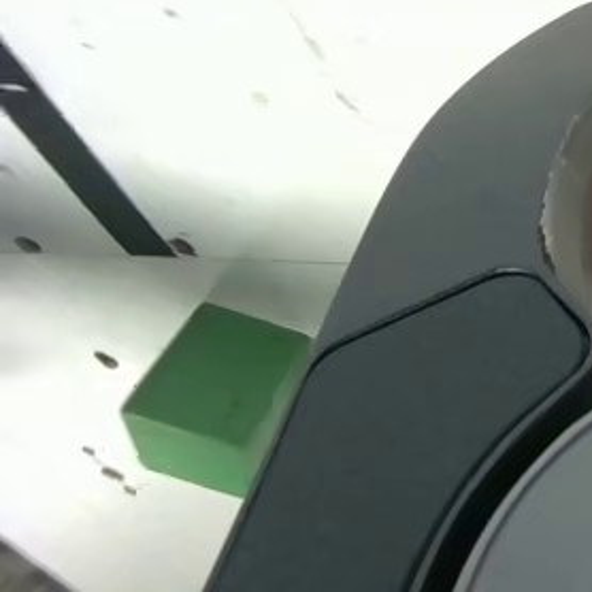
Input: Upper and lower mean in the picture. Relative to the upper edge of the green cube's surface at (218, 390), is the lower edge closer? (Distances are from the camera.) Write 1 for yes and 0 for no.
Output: 1
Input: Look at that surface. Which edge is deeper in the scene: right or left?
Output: Left
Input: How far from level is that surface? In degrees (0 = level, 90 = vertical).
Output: 90 deg
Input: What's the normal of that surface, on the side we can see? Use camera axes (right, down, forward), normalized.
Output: [-0.08, -0.55, -0.83]
